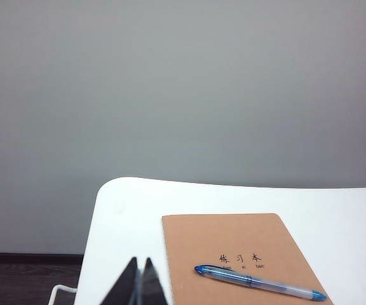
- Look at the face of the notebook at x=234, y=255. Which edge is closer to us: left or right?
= left
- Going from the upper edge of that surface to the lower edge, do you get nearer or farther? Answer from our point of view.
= nearer
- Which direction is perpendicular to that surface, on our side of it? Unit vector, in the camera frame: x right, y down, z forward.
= (0.10, -0.86, -0.50)
